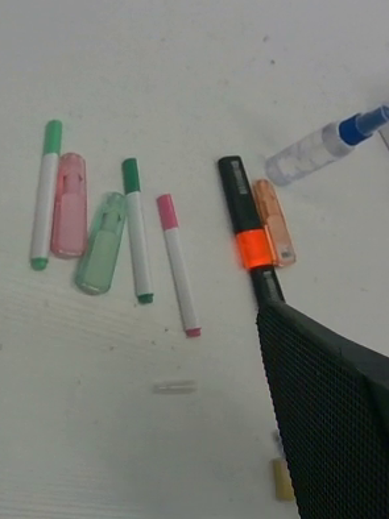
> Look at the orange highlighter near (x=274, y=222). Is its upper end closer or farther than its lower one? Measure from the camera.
farther
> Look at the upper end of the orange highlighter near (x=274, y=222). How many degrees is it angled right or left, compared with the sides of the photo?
left by 18 degrees
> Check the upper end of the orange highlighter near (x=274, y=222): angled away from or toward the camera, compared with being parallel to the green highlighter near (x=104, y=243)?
toward
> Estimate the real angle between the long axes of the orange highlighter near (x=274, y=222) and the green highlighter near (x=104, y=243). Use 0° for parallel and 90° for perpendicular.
29 degrees
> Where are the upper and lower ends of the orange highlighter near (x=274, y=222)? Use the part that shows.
(x=260, y=179) and (x=288, y=265)
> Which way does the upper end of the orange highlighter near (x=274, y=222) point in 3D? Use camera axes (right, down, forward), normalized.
x=-0.27, y=-0.95, z=0.17
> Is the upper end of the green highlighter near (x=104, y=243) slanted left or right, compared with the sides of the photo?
right
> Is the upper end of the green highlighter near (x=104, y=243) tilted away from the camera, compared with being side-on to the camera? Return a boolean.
true
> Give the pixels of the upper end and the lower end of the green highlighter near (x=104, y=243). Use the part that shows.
(x=118, y=193) and (x=89, y=293)
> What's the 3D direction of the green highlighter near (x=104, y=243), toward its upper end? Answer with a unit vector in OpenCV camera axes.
x=0.18, y=-0.90, z=0.40
